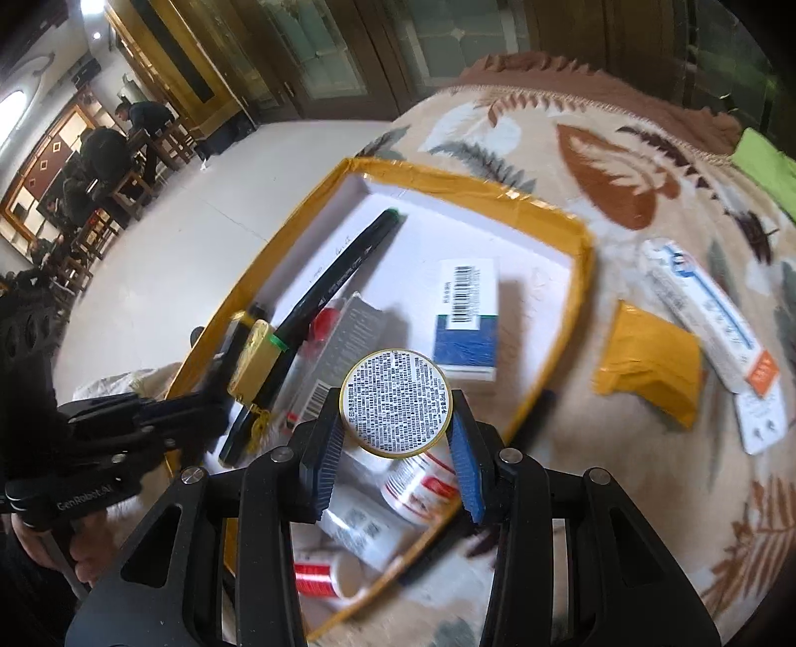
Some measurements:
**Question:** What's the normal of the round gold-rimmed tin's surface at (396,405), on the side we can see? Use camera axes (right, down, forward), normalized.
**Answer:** [0.05, -0.45, -0.89]

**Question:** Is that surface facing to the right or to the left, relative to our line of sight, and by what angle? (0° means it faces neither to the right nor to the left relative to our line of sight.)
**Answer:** 2° right

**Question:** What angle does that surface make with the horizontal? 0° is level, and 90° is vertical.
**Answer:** 20°

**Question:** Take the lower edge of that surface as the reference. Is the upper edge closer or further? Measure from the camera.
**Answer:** Further

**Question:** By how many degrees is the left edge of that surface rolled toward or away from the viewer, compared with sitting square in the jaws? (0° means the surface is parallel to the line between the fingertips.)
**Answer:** 2° toward

